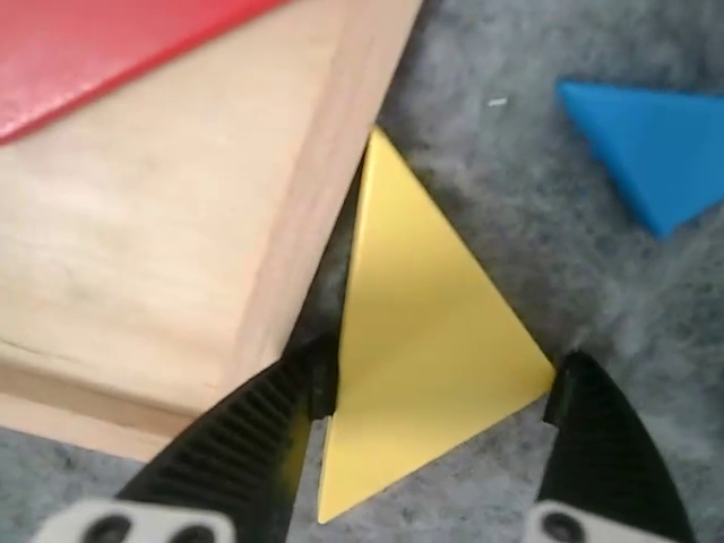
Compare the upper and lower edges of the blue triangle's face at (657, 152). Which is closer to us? The upper edge.
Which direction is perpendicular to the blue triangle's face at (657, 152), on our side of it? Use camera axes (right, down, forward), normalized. x=-0.03, y=0.41, z=-0.91
